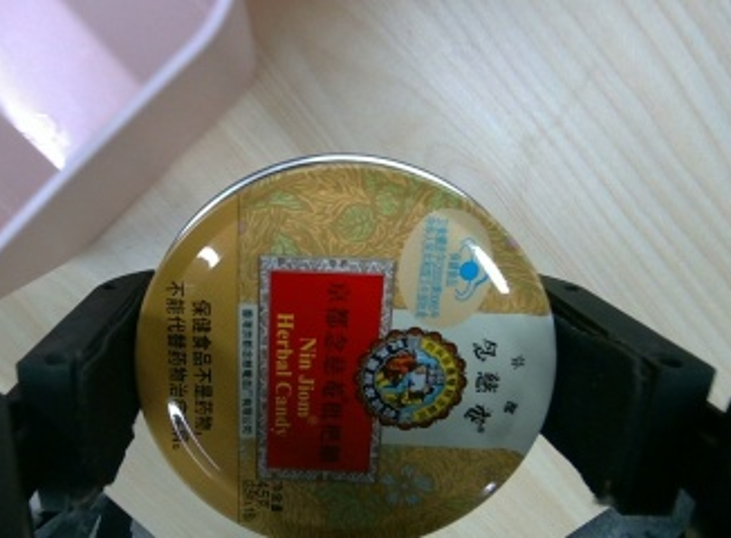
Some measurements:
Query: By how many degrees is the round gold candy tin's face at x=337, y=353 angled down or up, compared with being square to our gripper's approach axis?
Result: 6° up.
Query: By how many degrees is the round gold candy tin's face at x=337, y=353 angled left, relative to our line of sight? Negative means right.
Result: -4
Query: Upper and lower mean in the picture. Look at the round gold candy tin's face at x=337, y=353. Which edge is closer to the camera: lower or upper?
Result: Upper.
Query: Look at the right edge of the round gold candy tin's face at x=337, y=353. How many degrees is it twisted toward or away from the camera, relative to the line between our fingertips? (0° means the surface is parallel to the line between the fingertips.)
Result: 2° toward.
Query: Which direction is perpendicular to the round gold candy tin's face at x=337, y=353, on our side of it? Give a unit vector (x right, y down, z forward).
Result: [0.12, 0.20, -0.97]
